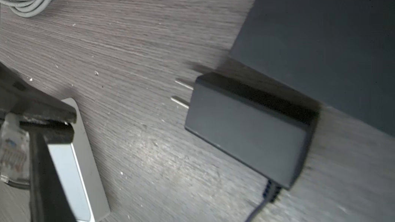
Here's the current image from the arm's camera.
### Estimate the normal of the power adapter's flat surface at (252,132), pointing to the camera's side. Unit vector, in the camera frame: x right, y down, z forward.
x=-0.41, y=0.24, z=-0.88

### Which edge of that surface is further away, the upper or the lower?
the lower edge

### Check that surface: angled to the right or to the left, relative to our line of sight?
to the left

